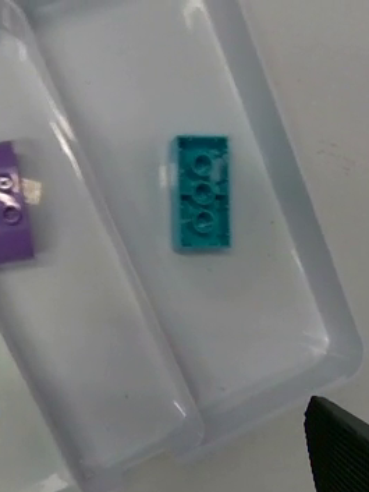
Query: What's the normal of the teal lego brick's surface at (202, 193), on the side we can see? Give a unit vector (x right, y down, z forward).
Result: x=0.21, y=0.01, z=-0.98
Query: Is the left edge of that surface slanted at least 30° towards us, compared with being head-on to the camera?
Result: no
